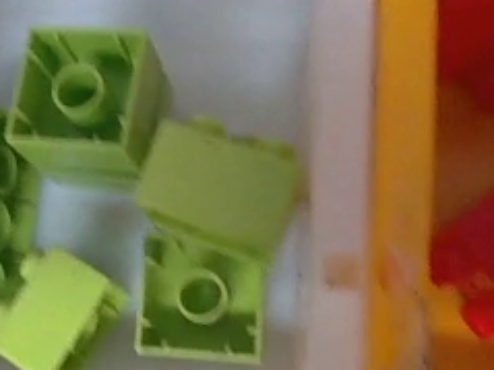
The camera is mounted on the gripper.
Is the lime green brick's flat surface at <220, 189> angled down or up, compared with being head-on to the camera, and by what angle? up by 15 degrees
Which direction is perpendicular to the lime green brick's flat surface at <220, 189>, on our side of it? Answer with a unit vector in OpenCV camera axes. (-0.03, -0.26, -0.97)
